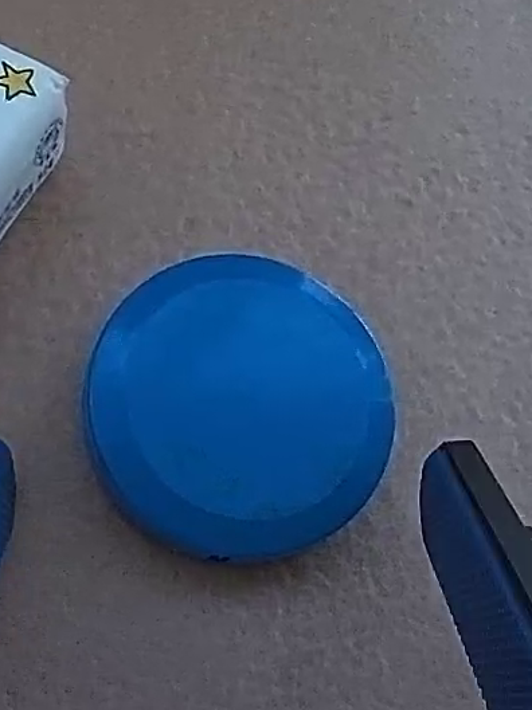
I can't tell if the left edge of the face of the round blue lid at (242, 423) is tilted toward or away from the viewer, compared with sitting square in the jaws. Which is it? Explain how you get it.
Normal (right, down, forward): (0.27, -0.29, -0.92)
Line between the fingertips: (1.00, 0.00, 0.07)
Result: Toward.
